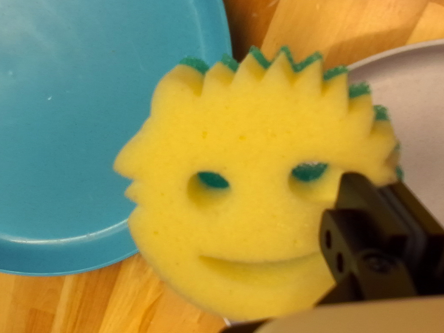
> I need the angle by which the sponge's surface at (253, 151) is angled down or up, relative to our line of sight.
19 degrees down
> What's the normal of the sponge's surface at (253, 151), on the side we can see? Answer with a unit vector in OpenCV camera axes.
(-0.05, 0.35, -0.94)
